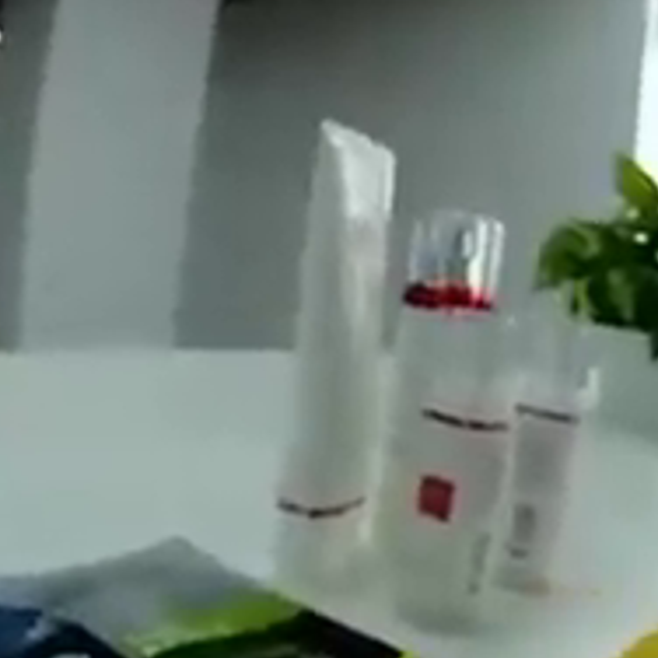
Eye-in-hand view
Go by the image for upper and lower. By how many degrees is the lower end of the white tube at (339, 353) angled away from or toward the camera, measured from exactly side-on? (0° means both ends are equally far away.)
5° away from the camera.
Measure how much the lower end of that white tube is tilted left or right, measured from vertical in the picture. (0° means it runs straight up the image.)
5° left.
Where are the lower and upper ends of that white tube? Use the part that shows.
(316, 582) and (359, 126)
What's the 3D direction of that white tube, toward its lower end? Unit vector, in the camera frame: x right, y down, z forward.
x=-0.09, y=0.99, z=0.05
